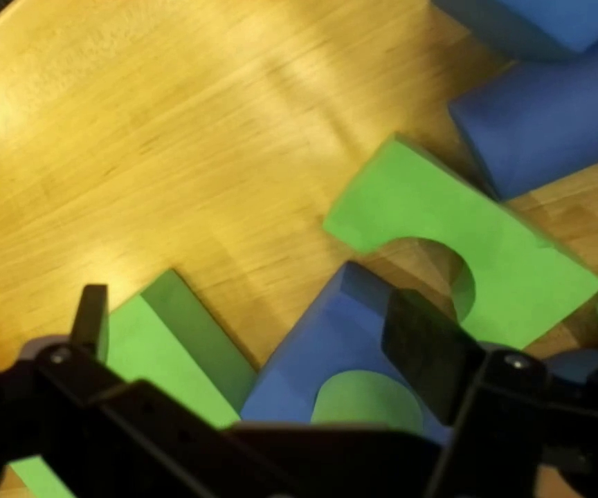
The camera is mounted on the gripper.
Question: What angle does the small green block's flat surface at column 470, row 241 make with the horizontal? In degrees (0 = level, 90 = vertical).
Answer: 1 degree

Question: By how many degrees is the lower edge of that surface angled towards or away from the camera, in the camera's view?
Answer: 16 degrees away from the camera

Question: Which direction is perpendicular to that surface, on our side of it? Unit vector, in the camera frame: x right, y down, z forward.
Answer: [-0.19, 0.29, -0.94]

